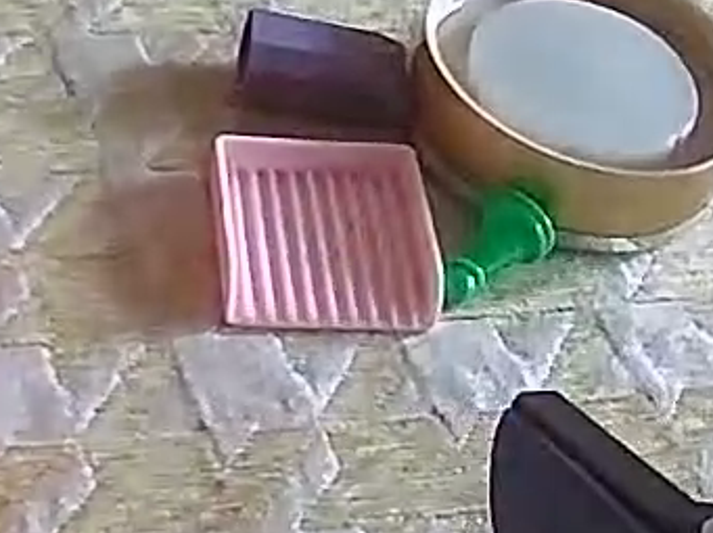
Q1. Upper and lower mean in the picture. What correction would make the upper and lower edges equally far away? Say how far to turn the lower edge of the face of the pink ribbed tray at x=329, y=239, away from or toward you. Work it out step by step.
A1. Normal (right, down, forward): [0.20, -0.55, -0.81]
Result: turn it 35° away from me

